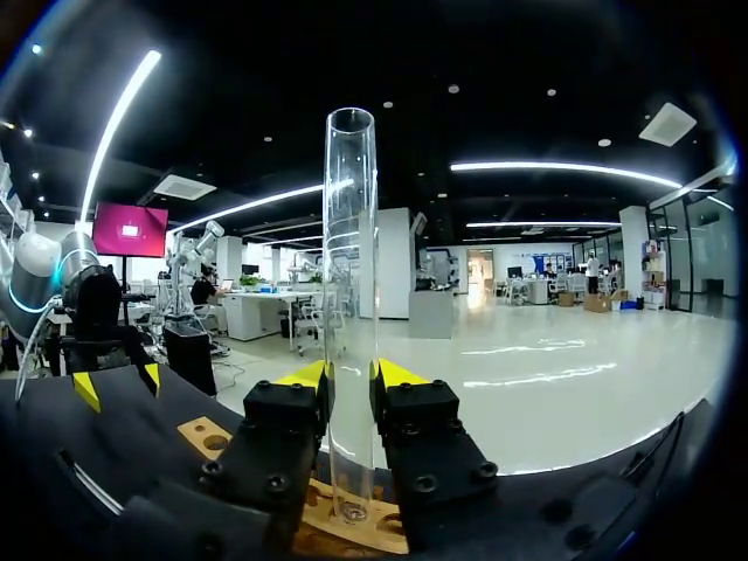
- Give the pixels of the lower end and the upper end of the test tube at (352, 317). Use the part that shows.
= (355, 523) and (352, 108)
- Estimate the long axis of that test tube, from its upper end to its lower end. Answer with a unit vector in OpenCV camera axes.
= x=0.01, y=1.00, z=-0.02
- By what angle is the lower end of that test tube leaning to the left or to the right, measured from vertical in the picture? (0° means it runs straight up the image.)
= 1 deg right
